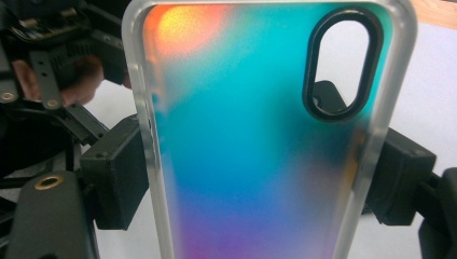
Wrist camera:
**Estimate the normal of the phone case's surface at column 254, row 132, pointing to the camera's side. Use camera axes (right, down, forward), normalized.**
(-0.04, 0.36, -0.93)

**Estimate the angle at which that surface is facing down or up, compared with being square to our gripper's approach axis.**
3 degrees down

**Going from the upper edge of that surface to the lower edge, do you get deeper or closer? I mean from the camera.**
Deeper

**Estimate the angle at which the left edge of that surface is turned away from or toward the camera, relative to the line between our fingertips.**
3 degrees away

